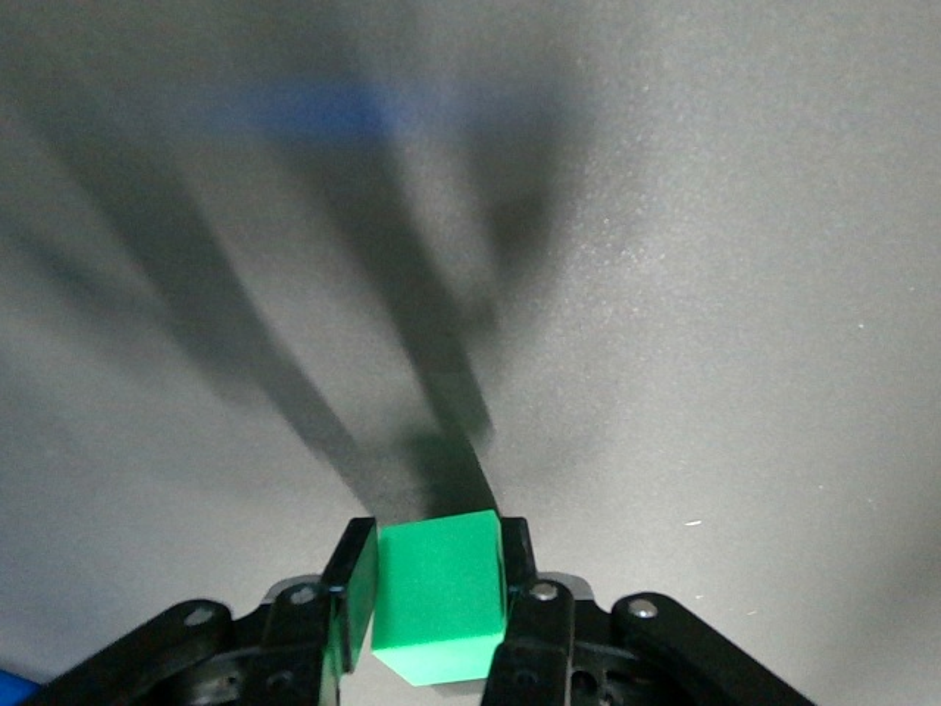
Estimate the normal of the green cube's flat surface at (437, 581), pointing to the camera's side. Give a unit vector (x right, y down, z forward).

x=-0.15, y=-0.71, z=-0.69

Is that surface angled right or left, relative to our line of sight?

left

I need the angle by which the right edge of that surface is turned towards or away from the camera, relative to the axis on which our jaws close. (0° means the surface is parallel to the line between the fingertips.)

towards by 7 degrees

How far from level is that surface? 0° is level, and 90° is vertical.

89 degrees

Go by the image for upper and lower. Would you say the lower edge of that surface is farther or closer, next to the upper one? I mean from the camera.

closer

